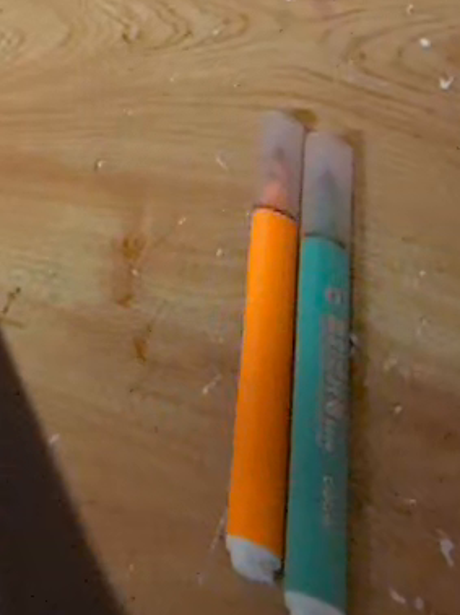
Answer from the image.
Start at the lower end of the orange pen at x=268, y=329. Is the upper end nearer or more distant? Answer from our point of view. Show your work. Ends: upper x=284, y=113; lower x=250, y=578
Axis, lower to upper (right, down, forward): x=0.18, y=-0.90, z=0.40
Result: more distant
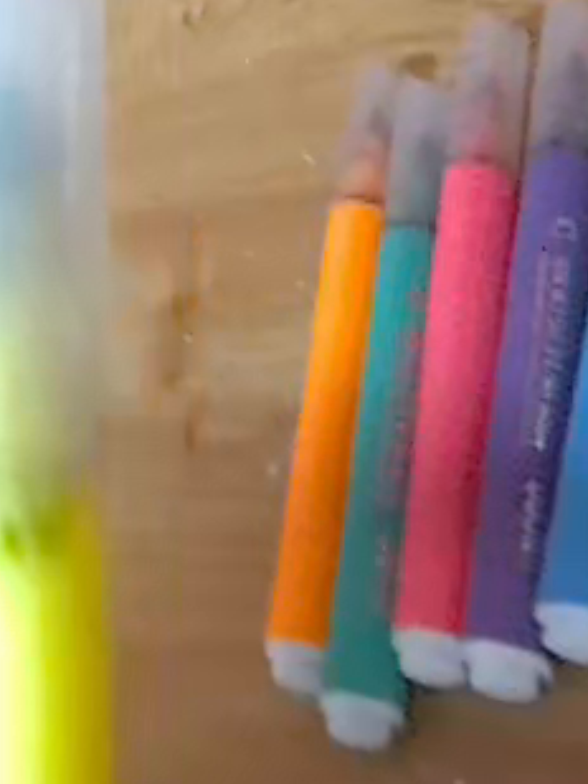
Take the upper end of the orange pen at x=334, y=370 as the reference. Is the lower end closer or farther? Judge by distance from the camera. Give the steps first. Ends: lower x=289, y=692; upper x=377, y=61
Axis, upper to lower (right, down, forward): x=-0.15, y=0.89, z=-0.44
Result: closer
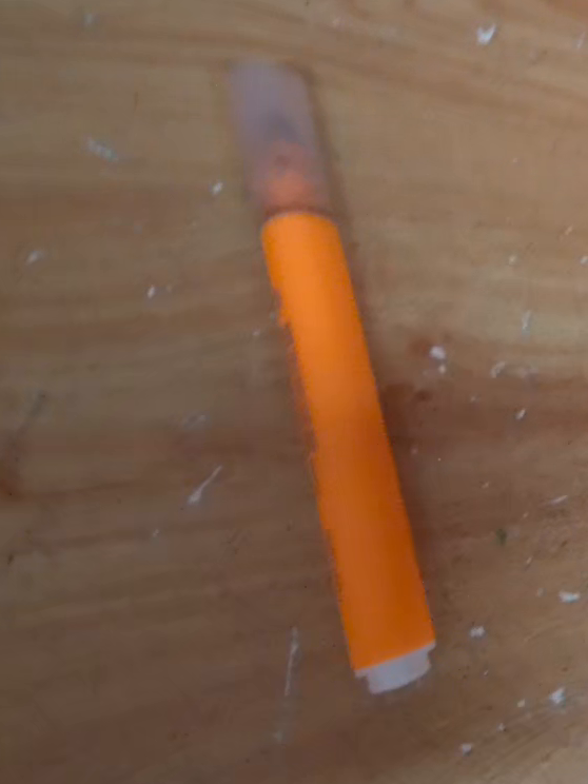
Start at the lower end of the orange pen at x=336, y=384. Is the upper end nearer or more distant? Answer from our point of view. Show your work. Ends: upper x=259, y=61; lower x=408, y=683
Axis, lower to upper (right, down, forward): x=-0.20, y=-0.94, z=0.29
Result: more distant
